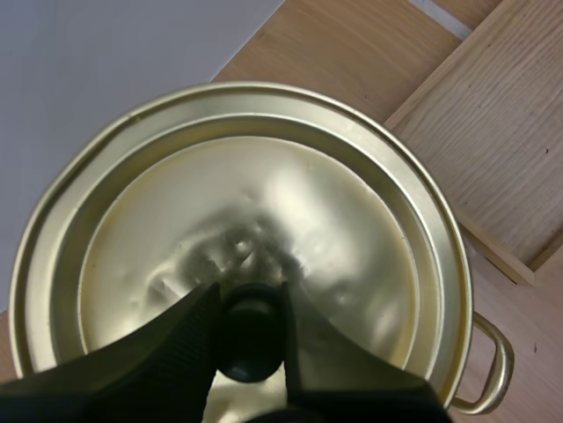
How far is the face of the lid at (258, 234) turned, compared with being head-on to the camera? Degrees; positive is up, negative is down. -7
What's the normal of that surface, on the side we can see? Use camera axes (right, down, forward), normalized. (0.01, 0.05, -1.00)
